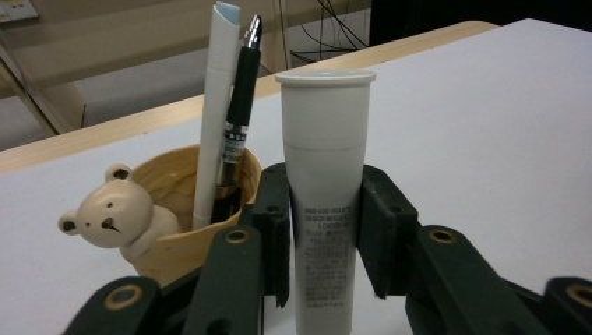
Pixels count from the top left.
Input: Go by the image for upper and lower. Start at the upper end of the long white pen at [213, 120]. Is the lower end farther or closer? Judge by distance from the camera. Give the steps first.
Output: Ends: lower [200, 228]; upper [228, 4]
Axis, upper to lower (right, down, forward): (-0.21, 0.93, 0.31)
Result: Farther.
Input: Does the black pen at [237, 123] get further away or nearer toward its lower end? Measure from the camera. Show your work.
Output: Ends: lower [220, 223]; upper [256, 15]
Axis, upper to lower (right, down, forward): (-0.23, 0.93, 0.30)
Result: Further away.
